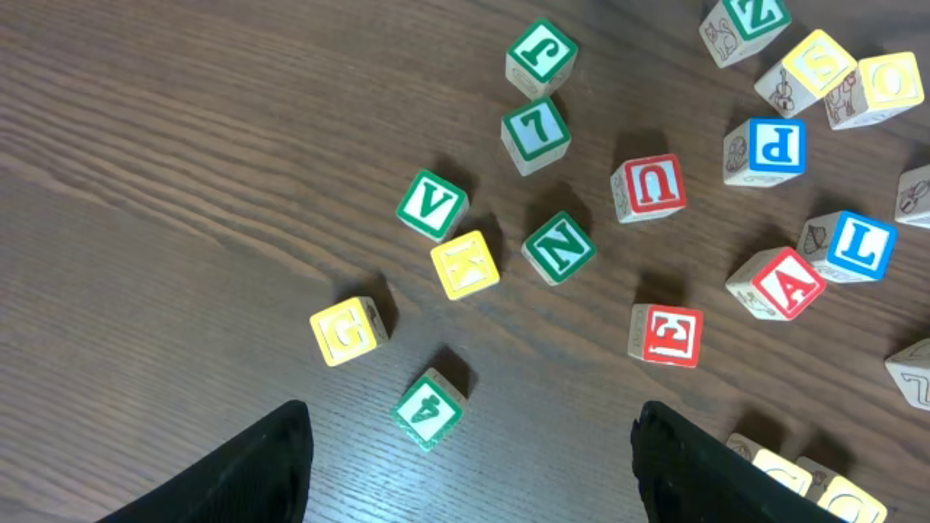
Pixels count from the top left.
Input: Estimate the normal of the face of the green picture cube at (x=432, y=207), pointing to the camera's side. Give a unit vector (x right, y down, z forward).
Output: x=-0.05, y=-0.10, z=-0.99
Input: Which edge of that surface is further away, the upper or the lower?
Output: Upper.
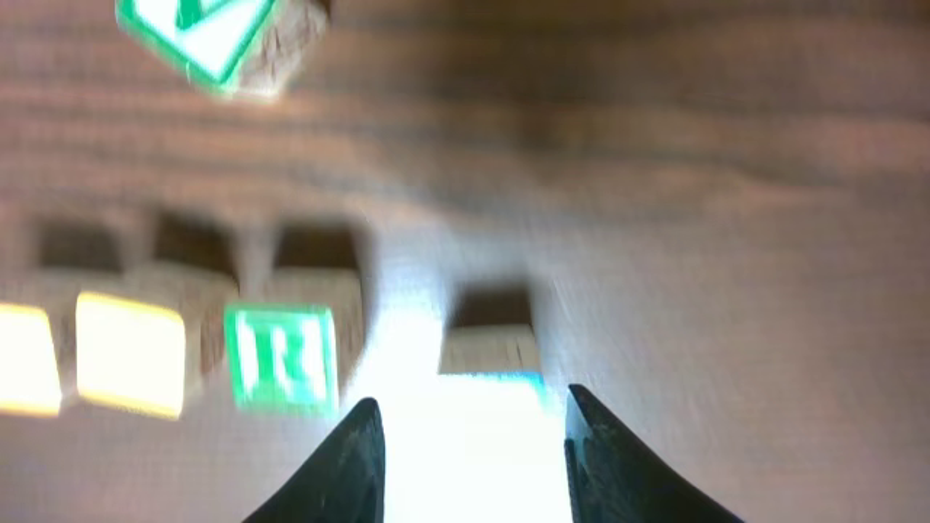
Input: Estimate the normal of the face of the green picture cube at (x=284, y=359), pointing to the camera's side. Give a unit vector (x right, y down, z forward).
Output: x=-0.04, y=0.24, z=-0.97
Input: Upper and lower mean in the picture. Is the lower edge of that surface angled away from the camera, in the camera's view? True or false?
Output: True.
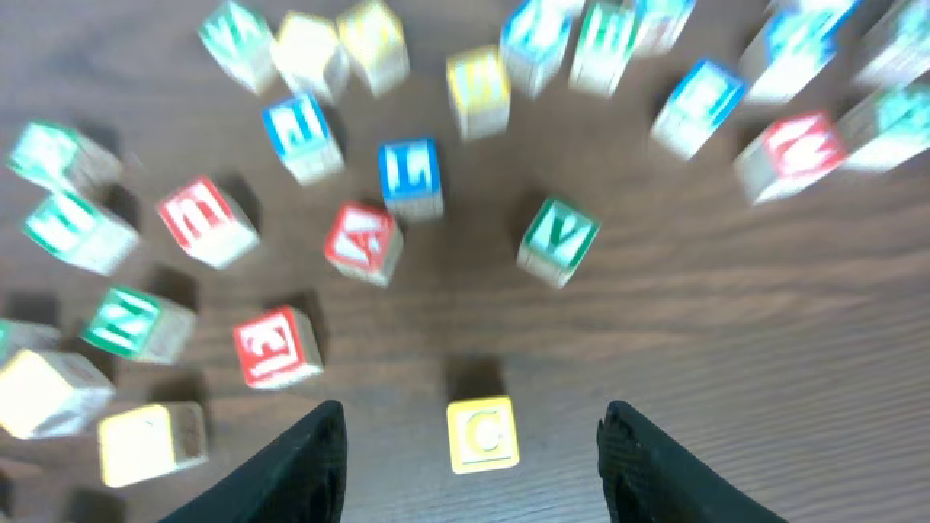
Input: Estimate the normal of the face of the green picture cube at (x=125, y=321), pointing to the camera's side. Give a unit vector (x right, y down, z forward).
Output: x=-0.04, y=-0.28, z=-0.96
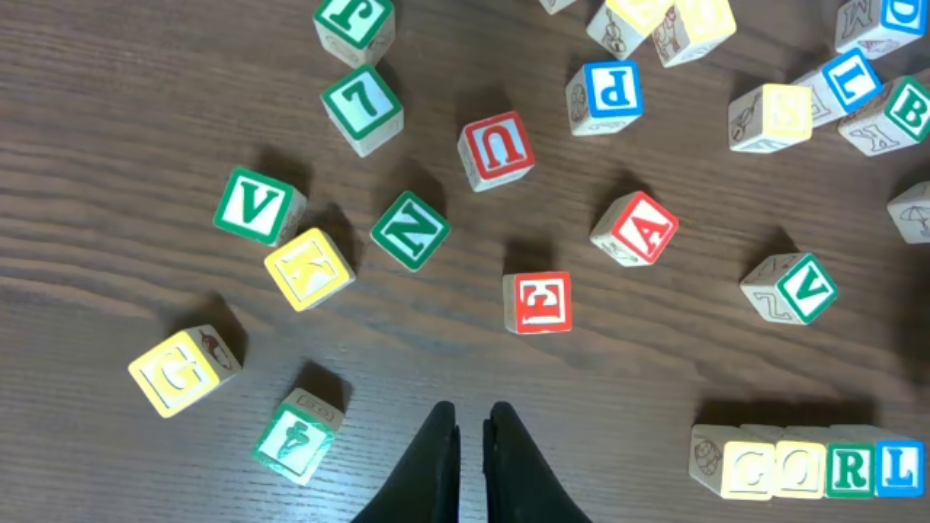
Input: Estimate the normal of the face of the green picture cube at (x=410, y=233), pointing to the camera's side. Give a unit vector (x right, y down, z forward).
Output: x=0.12, y=-0.06, z=-0.99
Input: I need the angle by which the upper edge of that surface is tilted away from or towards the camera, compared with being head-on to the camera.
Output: Away by 7 degrees.
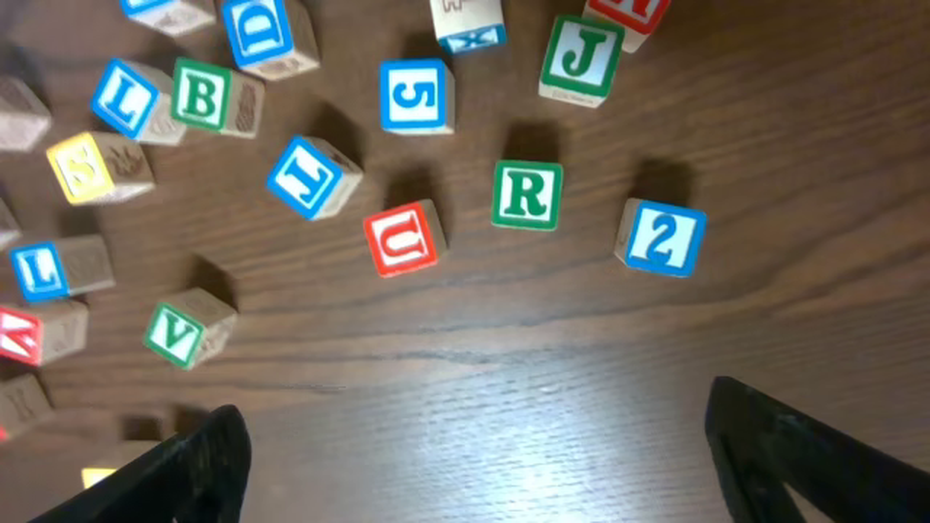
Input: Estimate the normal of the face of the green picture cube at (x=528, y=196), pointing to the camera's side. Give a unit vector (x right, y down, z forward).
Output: x=-0.13, y=0.18, z=-0.97
